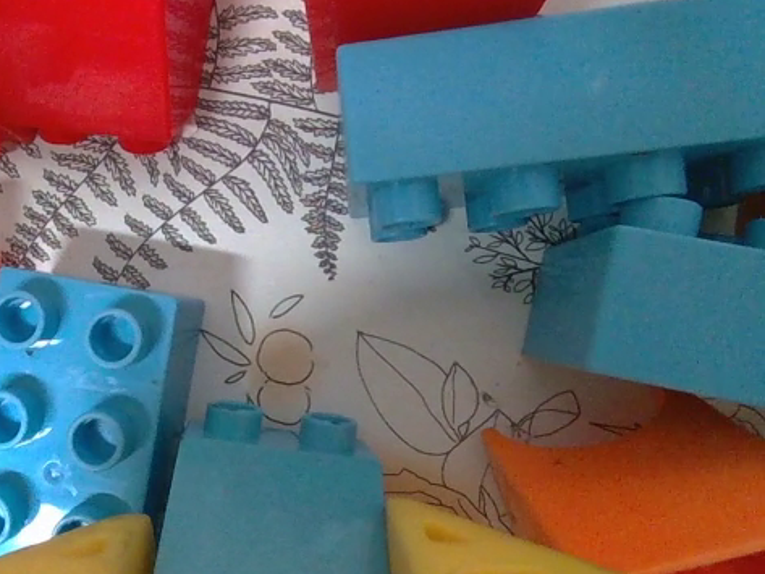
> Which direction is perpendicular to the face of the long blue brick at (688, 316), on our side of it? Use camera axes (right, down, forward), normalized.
[0.02, -0.03, -1.00]
